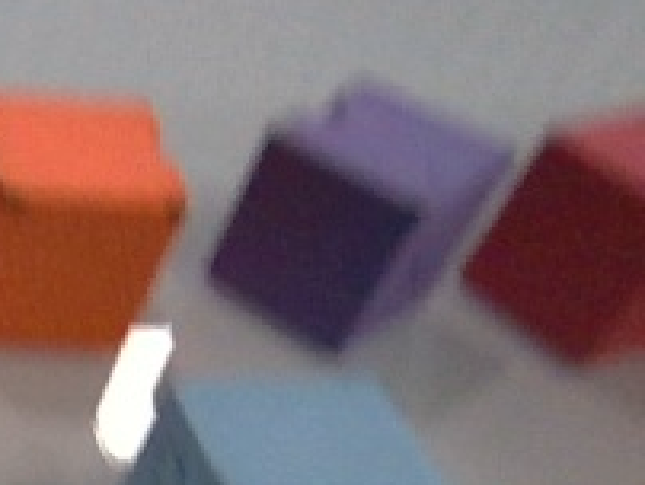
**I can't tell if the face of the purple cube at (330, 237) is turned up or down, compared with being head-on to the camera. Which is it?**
Down.

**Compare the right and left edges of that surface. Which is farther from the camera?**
Left.

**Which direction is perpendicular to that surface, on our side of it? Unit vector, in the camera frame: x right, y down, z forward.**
[-0.46, 0.21, -0.86]

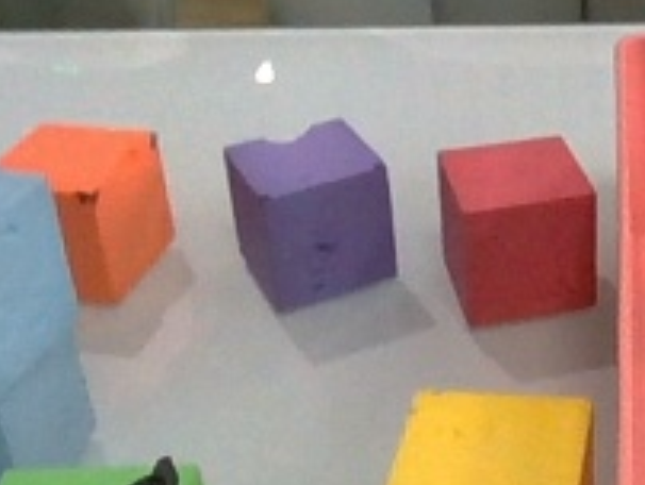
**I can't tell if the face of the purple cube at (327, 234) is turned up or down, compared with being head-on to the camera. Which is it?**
Down.

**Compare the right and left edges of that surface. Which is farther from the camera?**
Right.

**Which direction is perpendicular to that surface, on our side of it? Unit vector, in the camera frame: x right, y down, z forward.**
[0.34, 0.47, -0.81]

